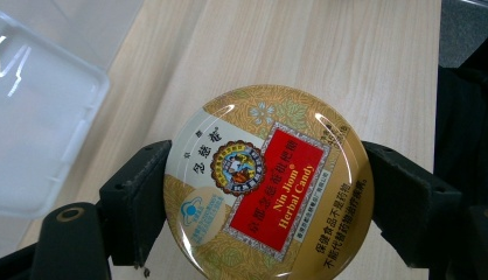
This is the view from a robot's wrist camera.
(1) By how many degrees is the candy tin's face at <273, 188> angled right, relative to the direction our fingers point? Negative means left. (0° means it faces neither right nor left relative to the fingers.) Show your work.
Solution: Normal (right, down, forward): x=0.01, y=-0.15, z=-0.99
Fingers: x=-0.01, y=-0.30, z=0.95
Result: 0
